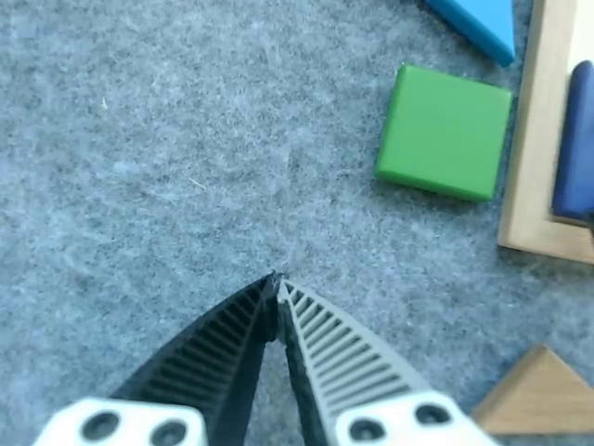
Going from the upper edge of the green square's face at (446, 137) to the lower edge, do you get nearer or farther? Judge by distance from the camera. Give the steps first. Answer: Normal (right, down, forward): (0.01, -0.07, -1.00)
Result: nearer
